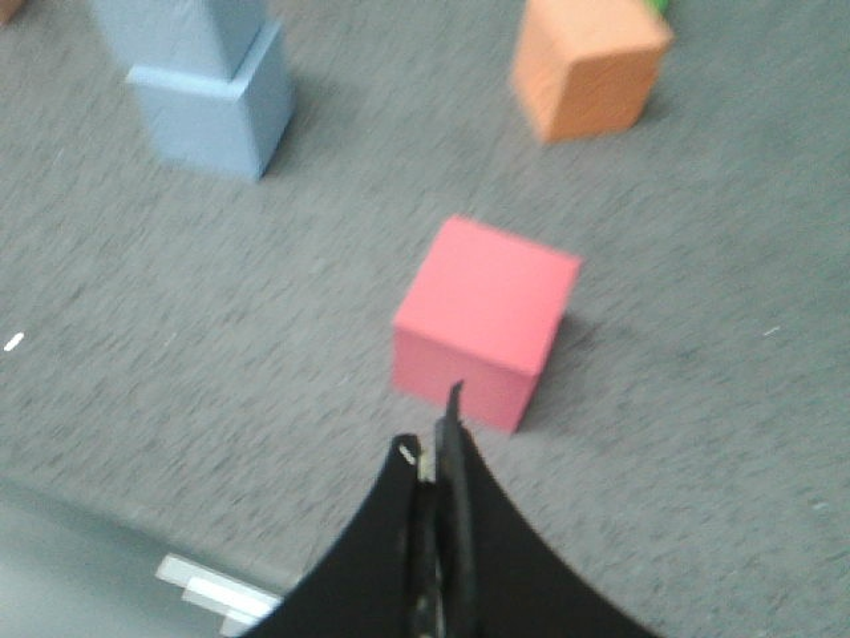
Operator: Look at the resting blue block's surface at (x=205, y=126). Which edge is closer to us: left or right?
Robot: The right edge
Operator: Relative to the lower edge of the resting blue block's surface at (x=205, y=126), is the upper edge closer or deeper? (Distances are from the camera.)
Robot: Closer
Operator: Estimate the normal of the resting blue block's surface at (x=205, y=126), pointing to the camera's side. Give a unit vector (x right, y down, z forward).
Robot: (-0.21, 0.83, -0.52)
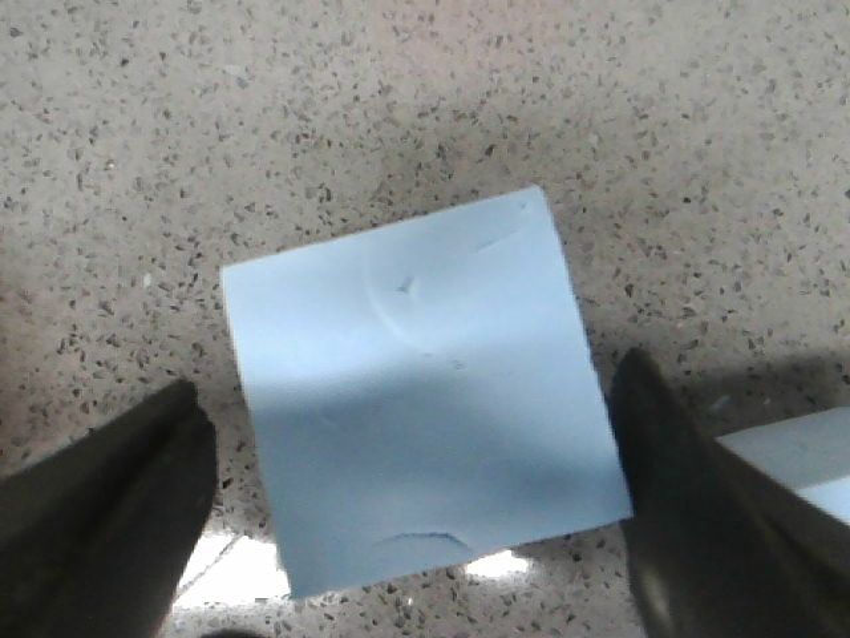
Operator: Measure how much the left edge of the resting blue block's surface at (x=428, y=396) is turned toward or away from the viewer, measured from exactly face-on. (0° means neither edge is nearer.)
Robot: Toward the viewer by 1 deg
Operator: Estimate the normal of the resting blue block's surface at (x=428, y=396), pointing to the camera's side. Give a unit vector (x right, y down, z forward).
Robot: (0.02, -0.09, -1.00)
